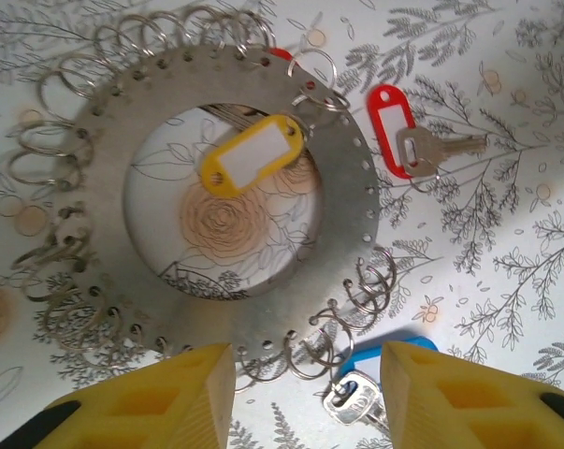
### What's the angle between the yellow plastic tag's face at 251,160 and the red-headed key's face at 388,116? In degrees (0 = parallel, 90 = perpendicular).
15°

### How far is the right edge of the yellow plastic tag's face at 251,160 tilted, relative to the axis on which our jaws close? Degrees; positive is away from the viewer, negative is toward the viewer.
5

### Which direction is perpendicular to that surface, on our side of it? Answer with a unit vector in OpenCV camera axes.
x=0.02, y=0.13, z=-0.99

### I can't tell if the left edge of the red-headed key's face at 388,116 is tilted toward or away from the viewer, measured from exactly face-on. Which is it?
Toward the viewer

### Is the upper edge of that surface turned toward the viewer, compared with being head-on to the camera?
No

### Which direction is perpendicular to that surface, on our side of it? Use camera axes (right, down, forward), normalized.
x=0.17, y=-0.08, z=-0.98

